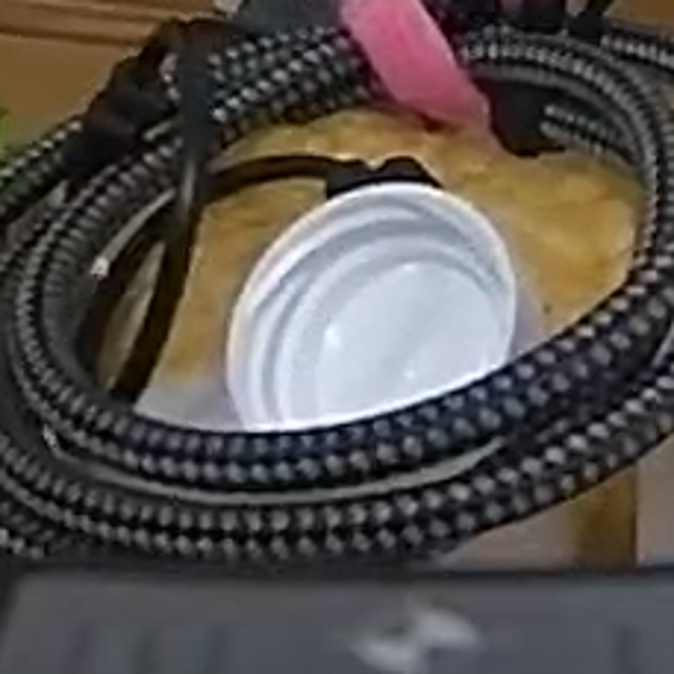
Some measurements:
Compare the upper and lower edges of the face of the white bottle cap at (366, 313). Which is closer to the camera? lower
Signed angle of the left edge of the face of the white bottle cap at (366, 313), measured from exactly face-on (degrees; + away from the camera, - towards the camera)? 19
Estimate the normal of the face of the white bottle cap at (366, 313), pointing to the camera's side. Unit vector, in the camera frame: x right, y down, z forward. x=-0.28, y=-0.54, z=-0.79
